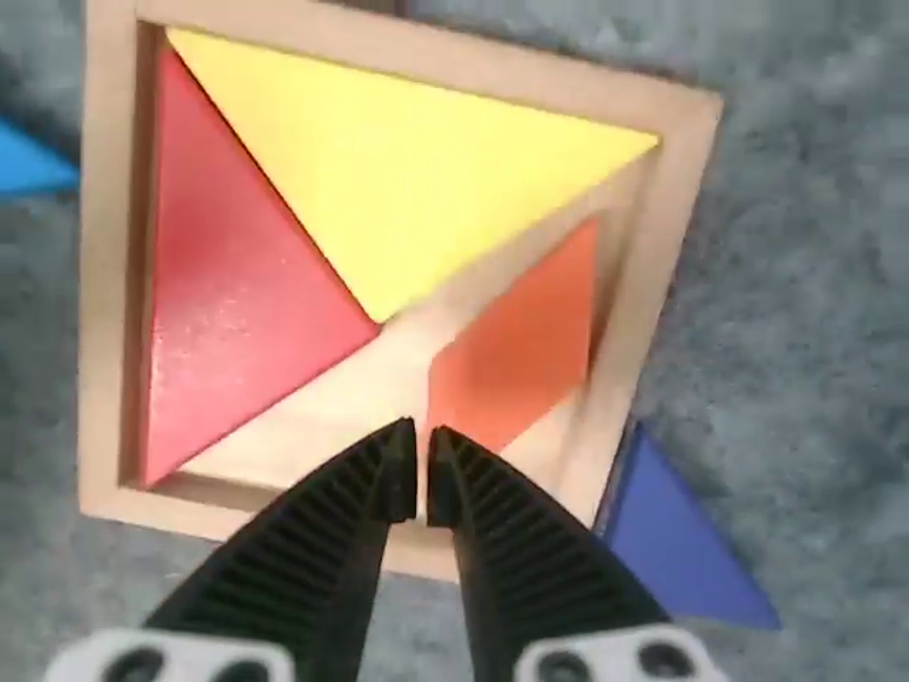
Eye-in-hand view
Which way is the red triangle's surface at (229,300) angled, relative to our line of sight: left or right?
Left.

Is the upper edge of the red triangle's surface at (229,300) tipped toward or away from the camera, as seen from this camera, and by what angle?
16 degrees toward.

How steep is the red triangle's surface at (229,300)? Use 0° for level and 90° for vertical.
3 degrees.

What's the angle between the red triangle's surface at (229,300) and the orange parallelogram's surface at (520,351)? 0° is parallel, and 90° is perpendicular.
2 degrees.

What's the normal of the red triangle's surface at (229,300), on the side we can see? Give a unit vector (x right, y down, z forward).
[-0.09, 0.30, -0.95]

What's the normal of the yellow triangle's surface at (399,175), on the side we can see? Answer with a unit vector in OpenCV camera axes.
[-0.03, 0.31, -0.95]

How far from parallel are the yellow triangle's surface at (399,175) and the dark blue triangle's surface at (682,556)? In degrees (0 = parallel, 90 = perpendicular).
2 degrees.

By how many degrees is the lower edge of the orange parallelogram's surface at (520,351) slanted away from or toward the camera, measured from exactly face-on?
18 degrees away.

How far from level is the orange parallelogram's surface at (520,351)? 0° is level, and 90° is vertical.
4 degrees.

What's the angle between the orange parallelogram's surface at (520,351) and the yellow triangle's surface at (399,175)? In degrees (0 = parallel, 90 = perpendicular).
5 degrees.

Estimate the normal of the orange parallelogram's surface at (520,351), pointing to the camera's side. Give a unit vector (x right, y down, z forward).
[-0.12, 0.29, -0.95]

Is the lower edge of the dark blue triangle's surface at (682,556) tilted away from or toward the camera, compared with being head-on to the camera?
Away.

